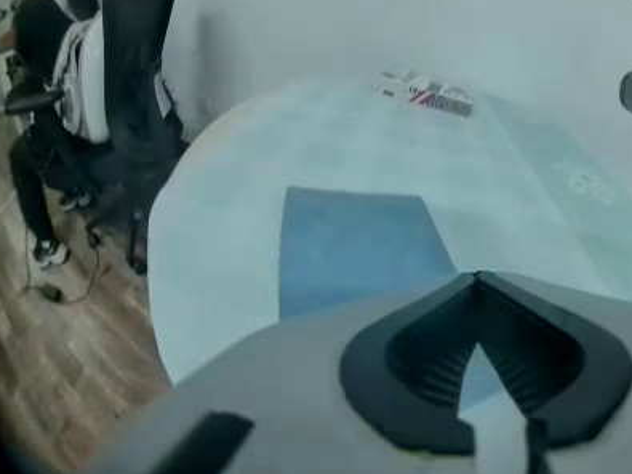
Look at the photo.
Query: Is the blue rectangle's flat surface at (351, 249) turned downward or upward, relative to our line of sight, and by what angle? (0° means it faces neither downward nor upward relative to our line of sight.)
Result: 36° up
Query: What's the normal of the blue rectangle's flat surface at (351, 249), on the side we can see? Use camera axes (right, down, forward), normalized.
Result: x=-0.10, y=-0.63, z=-0.77
